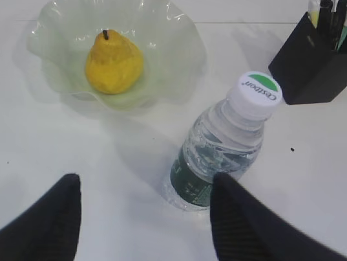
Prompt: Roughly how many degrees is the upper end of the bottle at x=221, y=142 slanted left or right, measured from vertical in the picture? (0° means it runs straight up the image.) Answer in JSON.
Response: {"direction": "right", "degrees": 39}

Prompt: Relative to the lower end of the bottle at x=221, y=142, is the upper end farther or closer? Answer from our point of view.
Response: Closer.

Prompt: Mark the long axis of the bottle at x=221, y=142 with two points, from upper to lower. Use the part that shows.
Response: x=272, y=78 and x=171, y=203

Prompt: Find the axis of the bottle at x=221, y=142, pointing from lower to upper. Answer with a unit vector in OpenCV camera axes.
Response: (0.36, -0.61, -0.71)

